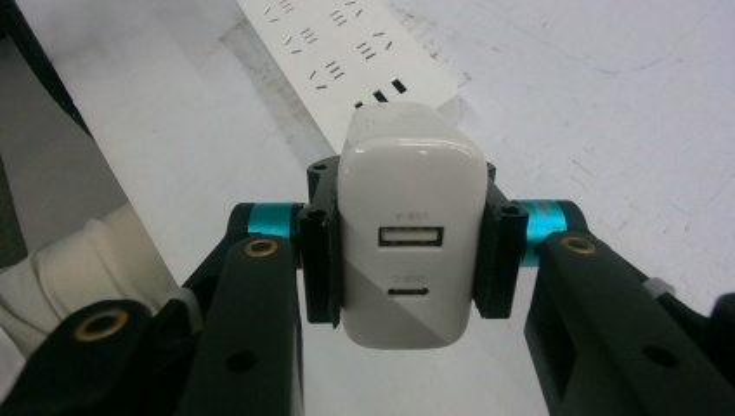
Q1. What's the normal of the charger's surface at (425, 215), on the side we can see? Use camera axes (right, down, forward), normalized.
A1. [-0.01, 0.38, -0.92]

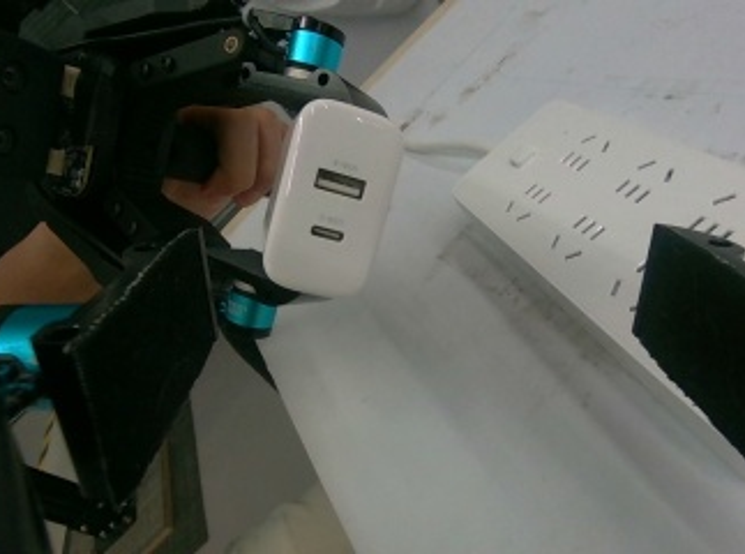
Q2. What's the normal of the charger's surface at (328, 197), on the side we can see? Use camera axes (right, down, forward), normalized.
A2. [0.11, 0.20, -0.97]

